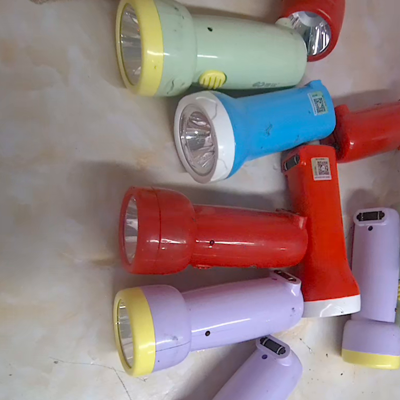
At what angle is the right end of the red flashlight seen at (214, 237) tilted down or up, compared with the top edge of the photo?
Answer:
4 degrees down
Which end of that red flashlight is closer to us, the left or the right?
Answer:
left
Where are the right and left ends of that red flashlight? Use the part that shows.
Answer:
(307, 244) and (118, 230)
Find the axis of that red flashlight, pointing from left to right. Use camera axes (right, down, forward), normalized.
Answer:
[0.87, 0.11, 0.49]
